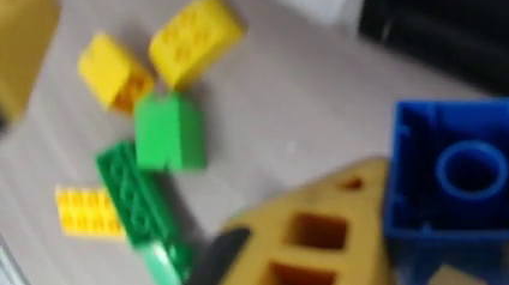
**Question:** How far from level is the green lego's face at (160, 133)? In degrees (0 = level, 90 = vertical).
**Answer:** 2°.

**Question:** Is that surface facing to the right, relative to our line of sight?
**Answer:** No.

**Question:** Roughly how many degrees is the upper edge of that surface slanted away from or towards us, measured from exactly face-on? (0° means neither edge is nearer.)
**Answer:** Away by 8°.

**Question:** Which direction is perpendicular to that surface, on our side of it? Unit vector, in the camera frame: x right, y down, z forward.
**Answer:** (-0.32, -0.09, -0.94)

